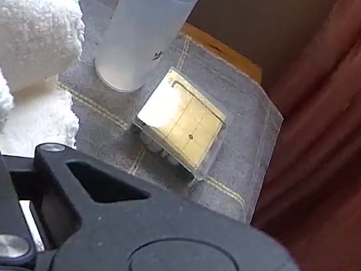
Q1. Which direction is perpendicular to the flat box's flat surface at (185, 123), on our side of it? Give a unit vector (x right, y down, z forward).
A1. (0.50, -0.46, -0.74)

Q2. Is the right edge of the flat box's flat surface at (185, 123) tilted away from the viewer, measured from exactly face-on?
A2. Yes

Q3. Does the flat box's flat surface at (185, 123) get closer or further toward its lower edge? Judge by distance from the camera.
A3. Closer

